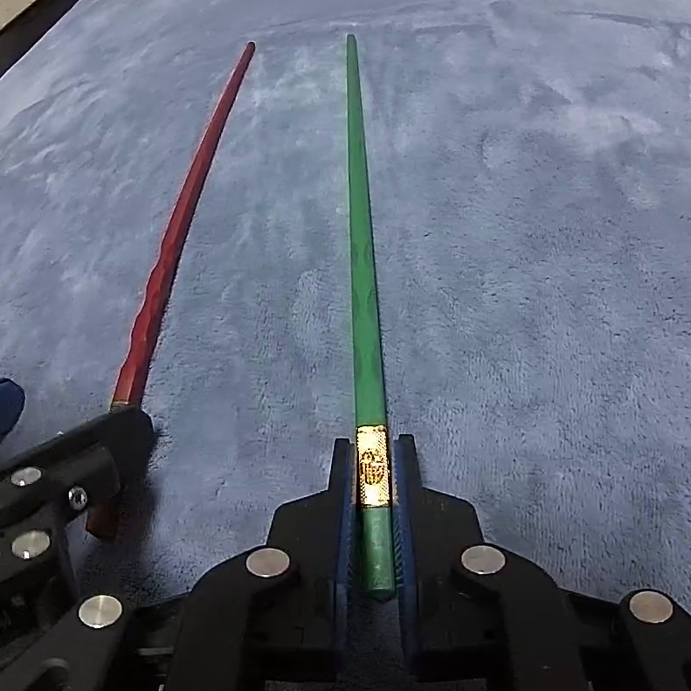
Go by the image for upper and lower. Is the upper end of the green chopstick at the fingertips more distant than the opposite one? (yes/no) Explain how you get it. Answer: Ends: upper 351,35; lower 380,599
Axis, lower to upper (right, down, forward): [-0.02, -0.85, 0.53]
Result: yes
